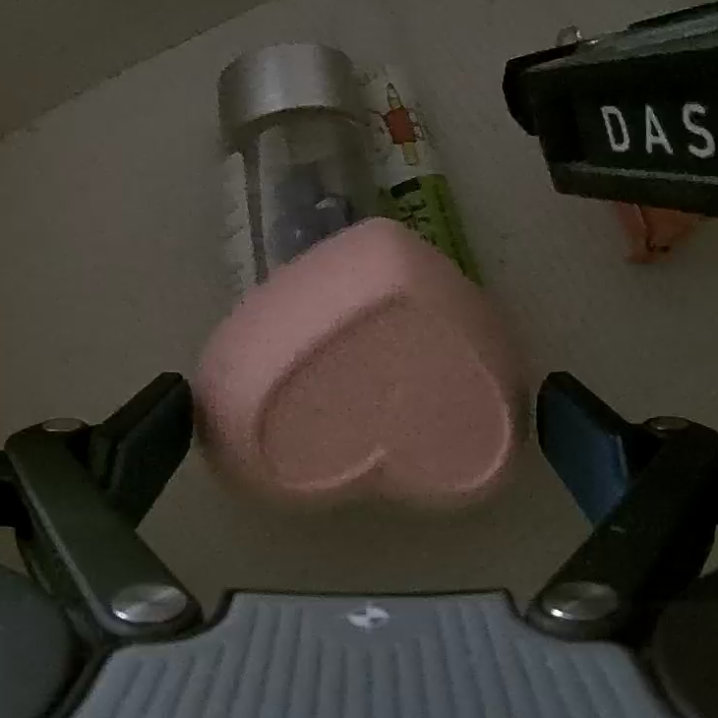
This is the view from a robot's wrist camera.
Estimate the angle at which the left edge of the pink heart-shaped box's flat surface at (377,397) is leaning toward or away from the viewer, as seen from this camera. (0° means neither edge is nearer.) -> 6° toward
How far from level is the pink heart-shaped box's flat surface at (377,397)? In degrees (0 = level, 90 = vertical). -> 6°
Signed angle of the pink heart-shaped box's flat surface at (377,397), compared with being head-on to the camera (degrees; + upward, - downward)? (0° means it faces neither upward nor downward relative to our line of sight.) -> 0
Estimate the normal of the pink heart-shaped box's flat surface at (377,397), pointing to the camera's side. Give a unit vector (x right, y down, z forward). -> [0.07, -0.05, -1.00]
